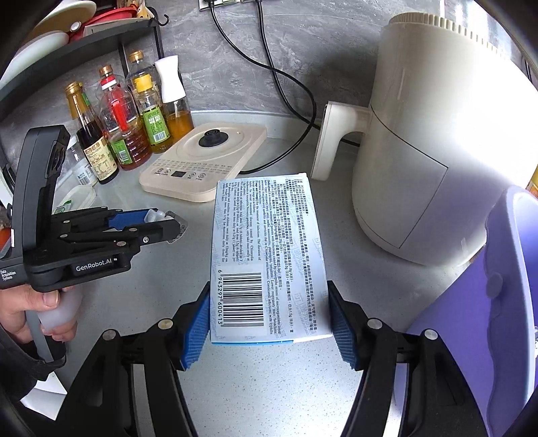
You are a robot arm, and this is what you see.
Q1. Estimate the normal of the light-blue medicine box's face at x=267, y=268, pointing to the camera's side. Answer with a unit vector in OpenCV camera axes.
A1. [0.00, -0.51, -0.86]

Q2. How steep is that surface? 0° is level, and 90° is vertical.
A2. 10 degrees

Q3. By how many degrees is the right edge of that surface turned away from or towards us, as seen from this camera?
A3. 0 degrees

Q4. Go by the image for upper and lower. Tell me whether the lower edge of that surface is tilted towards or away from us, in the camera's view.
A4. towards us

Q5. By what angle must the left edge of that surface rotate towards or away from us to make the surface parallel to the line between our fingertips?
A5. 0 degrees

